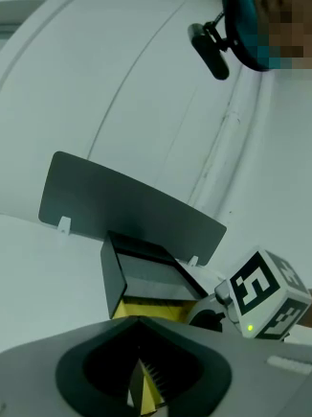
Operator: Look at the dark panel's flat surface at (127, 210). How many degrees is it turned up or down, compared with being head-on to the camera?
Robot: 13° down
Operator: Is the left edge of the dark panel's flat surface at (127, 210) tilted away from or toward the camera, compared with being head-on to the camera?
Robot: Toward the camera
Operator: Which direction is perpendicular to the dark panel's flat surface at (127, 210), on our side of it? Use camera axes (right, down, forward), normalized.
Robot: x=0.38, y=0.22, z=-0.90
